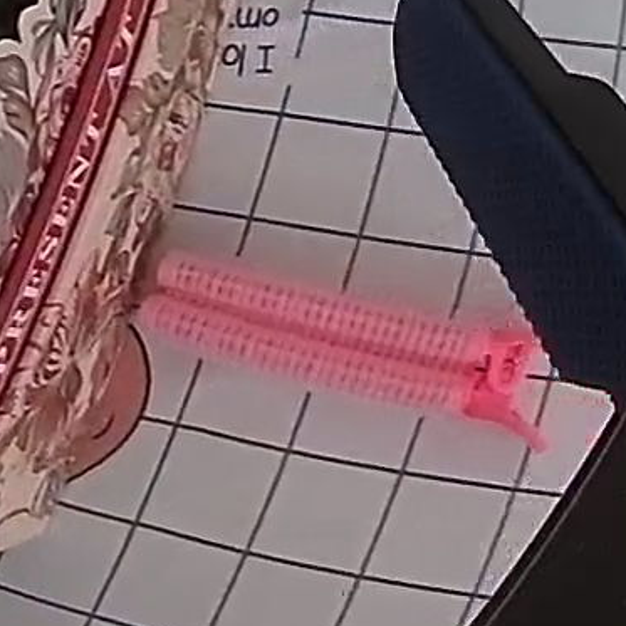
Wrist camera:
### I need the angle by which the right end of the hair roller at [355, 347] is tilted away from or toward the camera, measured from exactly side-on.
Toward by 3°.

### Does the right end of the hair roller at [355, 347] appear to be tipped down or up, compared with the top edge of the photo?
Down.

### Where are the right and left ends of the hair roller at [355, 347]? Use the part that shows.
[566, 389] and [145, 287]

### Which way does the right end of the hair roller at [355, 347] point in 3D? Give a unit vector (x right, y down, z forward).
[0.95, 0.30, -0.10]

